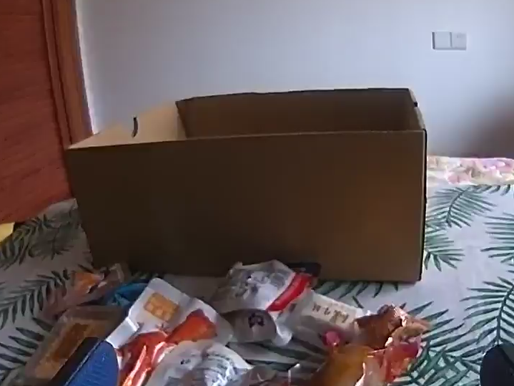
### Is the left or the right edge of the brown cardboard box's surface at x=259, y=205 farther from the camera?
The left edge

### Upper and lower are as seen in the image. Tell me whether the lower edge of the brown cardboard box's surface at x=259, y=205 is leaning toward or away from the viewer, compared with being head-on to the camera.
Away from the viewer

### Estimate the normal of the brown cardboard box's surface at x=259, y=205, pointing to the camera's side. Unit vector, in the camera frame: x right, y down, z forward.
(-0.26, 0.40, -0.88)

